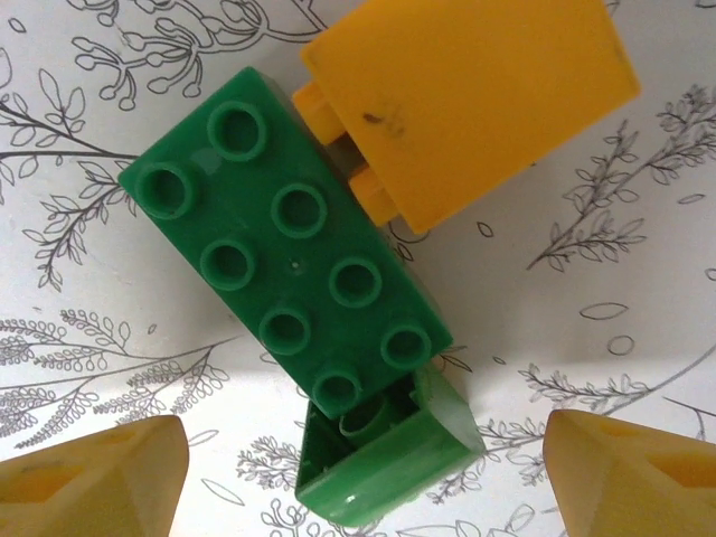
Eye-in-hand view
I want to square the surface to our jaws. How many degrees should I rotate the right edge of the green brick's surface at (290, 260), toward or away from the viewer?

0 degrees

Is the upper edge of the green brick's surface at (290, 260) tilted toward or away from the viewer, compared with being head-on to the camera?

toward

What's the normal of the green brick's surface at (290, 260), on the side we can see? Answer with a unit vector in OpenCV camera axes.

[0.00, 0.31, -0.95]

